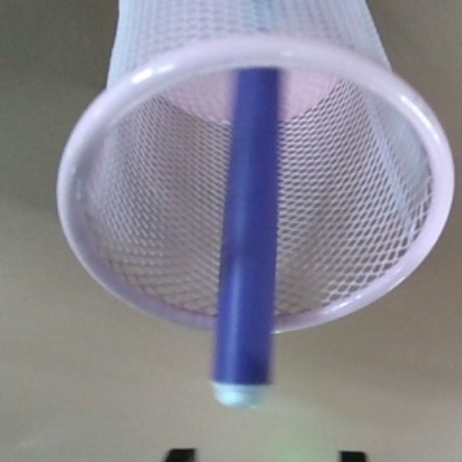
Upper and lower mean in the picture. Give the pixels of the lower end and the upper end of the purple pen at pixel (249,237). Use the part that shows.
(238,405) and (260,67)
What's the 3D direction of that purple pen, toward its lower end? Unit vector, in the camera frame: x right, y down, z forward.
(-0.07, 0.95, -0.30)
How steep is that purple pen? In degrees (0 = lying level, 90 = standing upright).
62 degrees.
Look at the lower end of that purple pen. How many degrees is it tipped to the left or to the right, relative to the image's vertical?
4 degrees left.
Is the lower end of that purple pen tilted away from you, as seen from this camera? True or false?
False.
